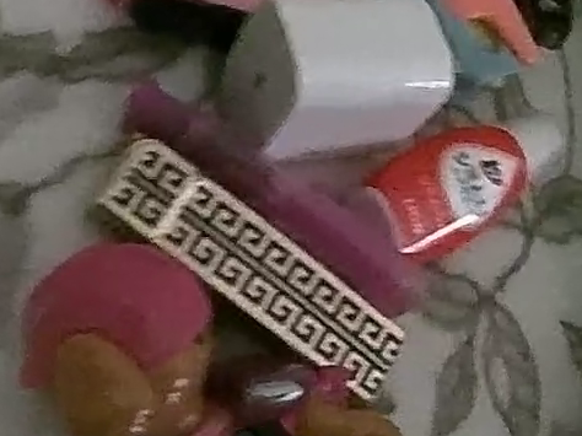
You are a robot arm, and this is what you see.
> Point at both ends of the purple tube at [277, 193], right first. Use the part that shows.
[420, 297] and [128, 96]
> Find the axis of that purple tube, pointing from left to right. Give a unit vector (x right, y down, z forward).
x=0.82, y=0.54, z=0.17
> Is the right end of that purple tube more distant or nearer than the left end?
more distant
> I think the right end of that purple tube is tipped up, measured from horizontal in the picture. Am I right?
no
